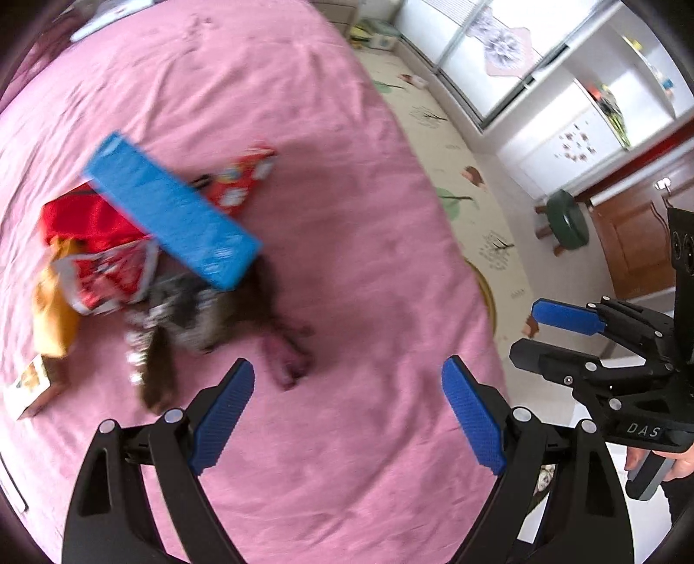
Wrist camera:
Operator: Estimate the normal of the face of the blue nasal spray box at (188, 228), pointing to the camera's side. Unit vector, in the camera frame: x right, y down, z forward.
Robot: x=0.46, y=0.06, z=-0.88
